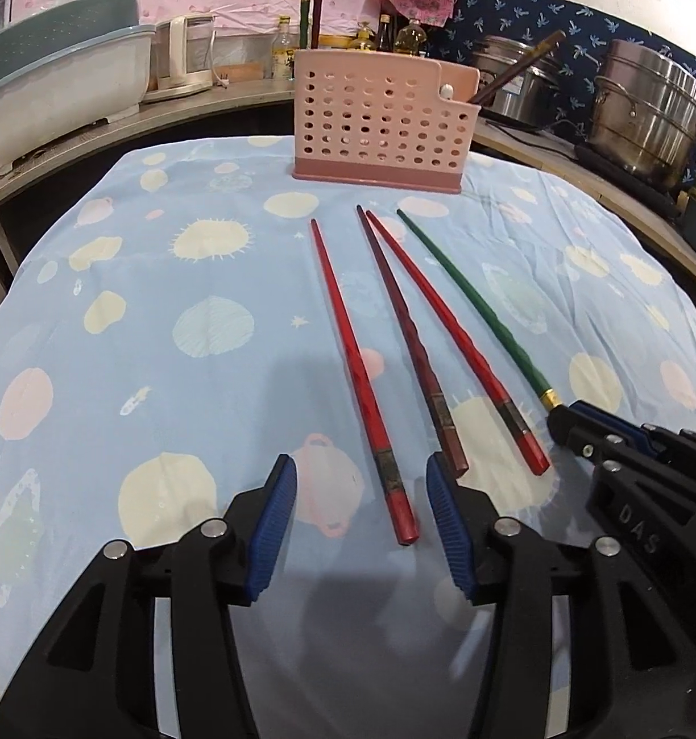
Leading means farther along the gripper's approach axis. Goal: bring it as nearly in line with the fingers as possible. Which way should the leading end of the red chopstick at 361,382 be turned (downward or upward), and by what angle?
turn it downward by 36 degrees
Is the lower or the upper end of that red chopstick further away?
the upper end
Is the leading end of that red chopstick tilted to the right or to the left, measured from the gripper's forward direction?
to the left
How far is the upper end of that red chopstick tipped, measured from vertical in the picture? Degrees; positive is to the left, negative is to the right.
17
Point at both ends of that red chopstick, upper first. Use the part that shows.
312,219 and 410,544
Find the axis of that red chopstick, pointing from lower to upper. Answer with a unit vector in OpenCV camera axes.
x=-0.21, y=-0.76, z=0.62
